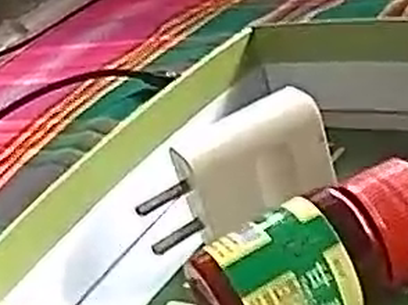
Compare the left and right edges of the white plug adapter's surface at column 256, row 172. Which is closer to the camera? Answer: Left
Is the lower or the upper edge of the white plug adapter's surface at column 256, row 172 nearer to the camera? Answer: Upper
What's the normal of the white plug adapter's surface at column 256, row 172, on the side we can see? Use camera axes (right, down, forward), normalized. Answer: (0.33, 0.29, -0.90)
